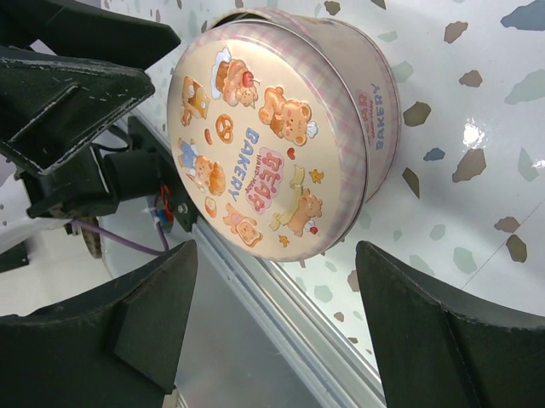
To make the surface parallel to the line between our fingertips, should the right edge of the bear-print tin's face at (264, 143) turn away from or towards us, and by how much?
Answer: turn it 36 deg away from us
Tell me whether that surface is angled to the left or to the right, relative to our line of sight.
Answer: left
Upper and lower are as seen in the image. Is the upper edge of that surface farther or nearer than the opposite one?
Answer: nearer
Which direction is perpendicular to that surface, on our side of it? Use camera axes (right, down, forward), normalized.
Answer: (-0.61, 0.39, -0.69)
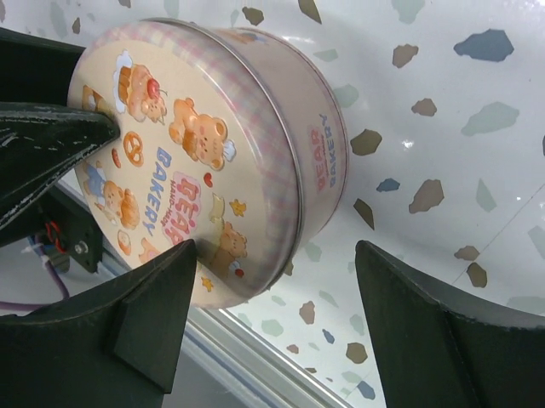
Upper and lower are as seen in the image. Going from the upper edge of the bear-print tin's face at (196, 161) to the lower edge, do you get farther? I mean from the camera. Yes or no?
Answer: yes
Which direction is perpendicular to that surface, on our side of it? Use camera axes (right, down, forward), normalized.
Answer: (-0.52, 0.35, -0.78)
